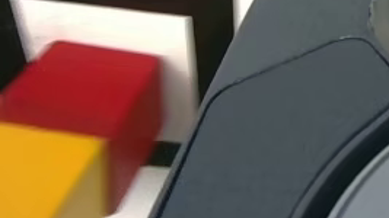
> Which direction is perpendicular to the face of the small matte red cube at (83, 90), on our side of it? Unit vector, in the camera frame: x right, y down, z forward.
[-0.02, -0.68, -0.73]
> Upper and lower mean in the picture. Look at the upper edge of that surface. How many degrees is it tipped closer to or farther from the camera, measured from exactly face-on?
Farther from the camera by 45°
